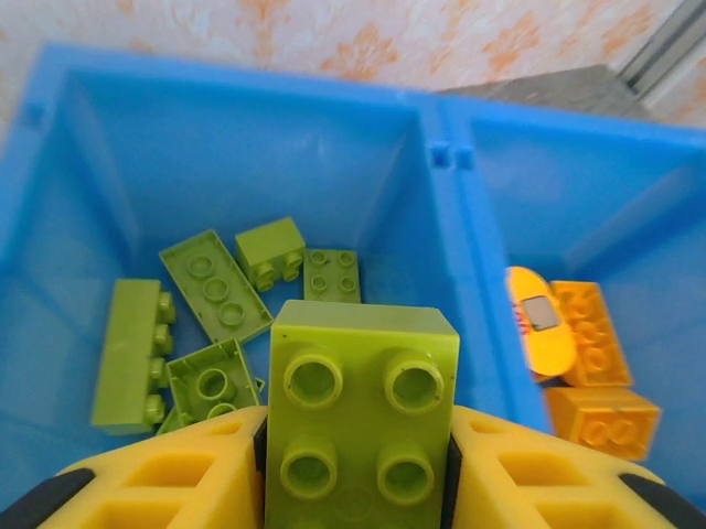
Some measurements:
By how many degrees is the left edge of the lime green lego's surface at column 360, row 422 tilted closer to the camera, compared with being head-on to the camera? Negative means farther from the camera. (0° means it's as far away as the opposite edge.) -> 2
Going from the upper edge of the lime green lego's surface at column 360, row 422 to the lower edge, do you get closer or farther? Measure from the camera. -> Farther.
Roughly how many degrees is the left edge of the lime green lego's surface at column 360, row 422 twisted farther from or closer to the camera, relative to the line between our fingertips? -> 2 degrees closer.
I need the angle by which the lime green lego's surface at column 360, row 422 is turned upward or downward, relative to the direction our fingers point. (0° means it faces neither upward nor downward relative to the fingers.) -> 18 degrees up.
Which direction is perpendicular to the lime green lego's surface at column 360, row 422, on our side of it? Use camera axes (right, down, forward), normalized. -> (0.02, 0.14, -0.99)
